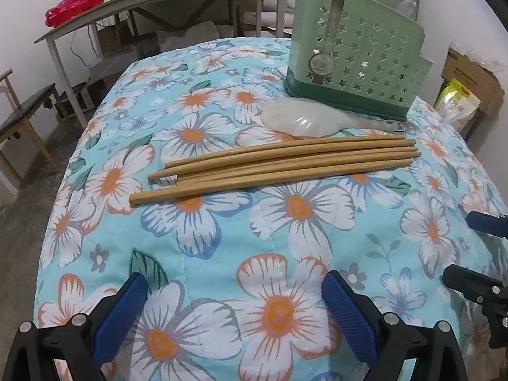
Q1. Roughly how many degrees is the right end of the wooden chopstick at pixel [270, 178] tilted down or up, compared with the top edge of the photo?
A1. 8° up.

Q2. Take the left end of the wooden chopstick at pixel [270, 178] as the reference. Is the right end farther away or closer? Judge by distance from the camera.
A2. Farther away.

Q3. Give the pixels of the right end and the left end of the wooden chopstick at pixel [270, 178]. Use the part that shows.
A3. [411, 164] and [129, 201]

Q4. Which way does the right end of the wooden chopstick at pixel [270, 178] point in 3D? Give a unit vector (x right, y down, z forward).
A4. [0.97, -0.15, 0.21]

